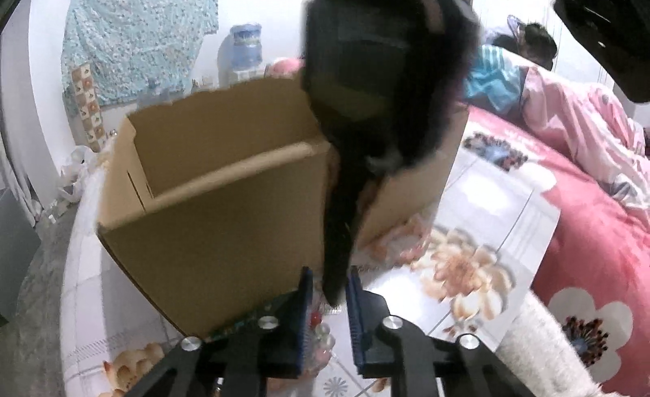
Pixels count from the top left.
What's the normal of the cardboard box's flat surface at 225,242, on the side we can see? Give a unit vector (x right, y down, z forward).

(0.59, 0.53, -0.61)

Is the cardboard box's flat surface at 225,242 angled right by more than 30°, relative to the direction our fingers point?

Yes.

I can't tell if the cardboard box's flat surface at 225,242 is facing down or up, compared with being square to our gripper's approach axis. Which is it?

Down.

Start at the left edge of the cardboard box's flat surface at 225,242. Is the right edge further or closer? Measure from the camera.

Further.

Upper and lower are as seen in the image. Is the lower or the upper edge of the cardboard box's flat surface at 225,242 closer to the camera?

The upper edge.

